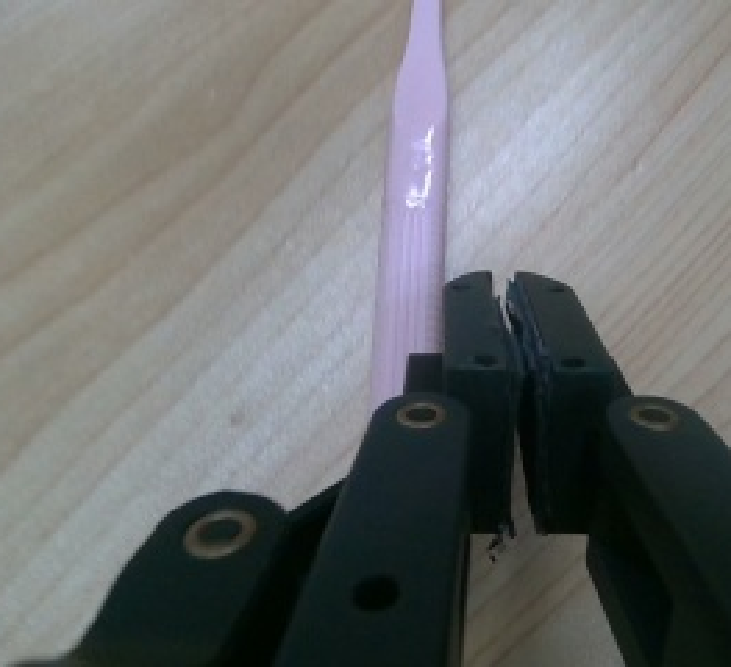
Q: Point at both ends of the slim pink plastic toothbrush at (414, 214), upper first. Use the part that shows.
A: (431, 0) and (399, 406)
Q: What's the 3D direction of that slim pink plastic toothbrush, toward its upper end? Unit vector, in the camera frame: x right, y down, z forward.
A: (0.09, -0.97, 0.21)
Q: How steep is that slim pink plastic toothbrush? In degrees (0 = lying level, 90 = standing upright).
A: 0°.
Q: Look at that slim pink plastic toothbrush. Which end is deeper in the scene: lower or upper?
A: The upper end.
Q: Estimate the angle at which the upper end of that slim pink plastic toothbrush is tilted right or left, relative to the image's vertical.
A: Right by 5°.
